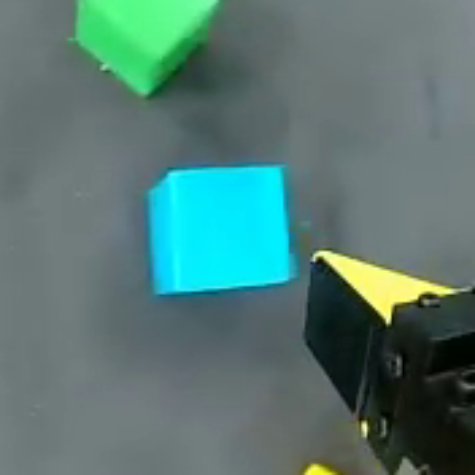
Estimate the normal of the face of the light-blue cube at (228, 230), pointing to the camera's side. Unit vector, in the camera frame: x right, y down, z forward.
(0.28, -0.12, -0.95)
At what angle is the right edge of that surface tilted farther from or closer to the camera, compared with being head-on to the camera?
16° farther
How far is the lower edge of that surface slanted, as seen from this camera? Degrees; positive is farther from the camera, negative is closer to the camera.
-8
